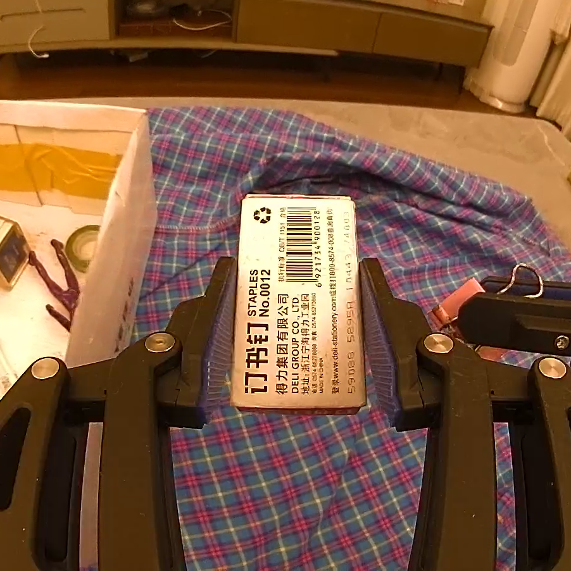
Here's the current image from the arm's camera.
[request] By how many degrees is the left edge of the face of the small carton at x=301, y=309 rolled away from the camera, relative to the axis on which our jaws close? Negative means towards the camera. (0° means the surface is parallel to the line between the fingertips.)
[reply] 0
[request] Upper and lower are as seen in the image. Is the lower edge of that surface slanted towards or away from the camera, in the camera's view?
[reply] Towards.
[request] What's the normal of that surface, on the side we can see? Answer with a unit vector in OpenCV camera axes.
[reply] (-0.01, -0.28, -0.96)
